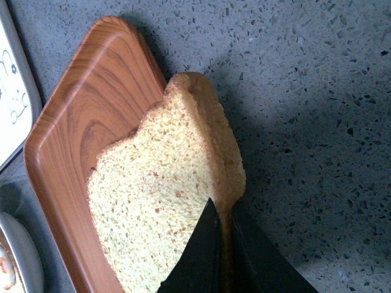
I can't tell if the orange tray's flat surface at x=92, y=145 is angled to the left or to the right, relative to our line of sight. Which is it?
left
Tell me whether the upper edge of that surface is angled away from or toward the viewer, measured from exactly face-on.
toward
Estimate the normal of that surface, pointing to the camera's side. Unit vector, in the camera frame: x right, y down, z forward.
(-0.58, 0.18, -0.79)
